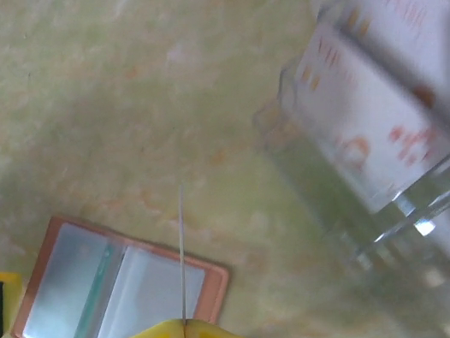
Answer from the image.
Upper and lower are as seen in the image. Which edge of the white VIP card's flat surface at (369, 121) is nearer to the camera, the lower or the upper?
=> upper
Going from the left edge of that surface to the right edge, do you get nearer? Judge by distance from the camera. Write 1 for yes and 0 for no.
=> 1
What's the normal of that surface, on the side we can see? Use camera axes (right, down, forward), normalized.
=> (-0.83, 0.31, -0.46)
